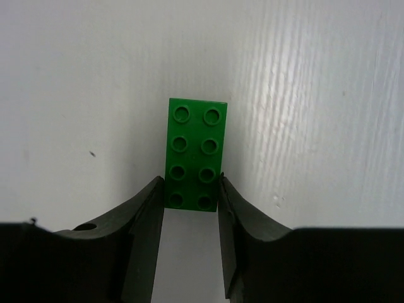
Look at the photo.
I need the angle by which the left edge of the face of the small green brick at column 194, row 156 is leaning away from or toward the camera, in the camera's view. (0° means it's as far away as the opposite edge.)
Away from the camera by 2 deg.
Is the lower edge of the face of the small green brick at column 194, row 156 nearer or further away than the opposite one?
Further away.
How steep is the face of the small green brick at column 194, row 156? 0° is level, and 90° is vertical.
6 deg.
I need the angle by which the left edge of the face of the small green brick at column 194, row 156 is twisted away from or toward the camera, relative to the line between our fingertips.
0 deg.
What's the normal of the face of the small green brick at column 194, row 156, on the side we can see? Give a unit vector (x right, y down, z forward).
[-0.01, 0.13, -0.99]
